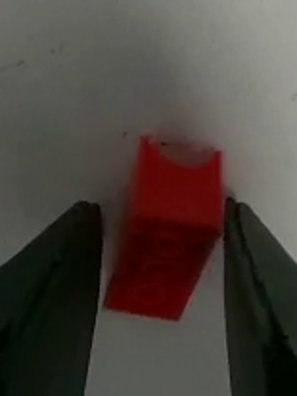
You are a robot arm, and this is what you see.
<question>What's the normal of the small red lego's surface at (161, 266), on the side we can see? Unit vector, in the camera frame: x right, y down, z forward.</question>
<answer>[-0.06, 0.71, -0.70]</answer>
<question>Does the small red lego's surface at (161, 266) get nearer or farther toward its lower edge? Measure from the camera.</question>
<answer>Farther.</answer>
